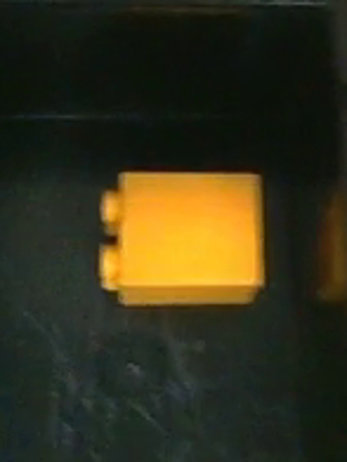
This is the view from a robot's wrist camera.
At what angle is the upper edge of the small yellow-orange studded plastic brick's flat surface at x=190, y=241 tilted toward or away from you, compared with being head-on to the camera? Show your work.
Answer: Normal (right, down, forward): [0.01, -0.24, -0.97]
Result: away by 13°
